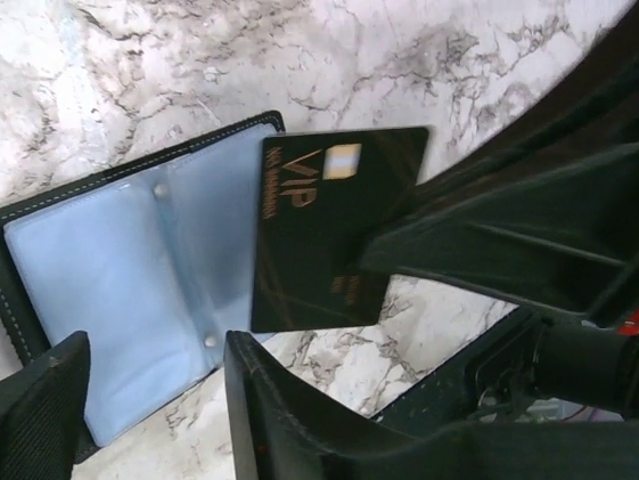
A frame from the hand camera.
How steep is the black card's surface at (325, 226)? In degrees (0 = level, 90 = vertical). 38 deg
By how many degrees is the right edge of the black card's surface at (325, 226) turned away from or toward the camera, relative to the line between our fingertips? 3 deg away from the camera
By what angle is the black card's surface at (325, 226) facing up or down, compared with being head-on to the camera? 28 deg down
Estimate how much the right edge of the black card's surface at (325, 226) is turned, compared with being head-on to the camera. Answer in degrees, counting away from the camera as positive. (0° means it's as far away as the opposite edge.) 20
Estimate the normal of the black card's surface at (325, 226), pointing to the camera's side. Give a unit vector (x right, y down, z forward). (0.30, 0.48, -0.83)
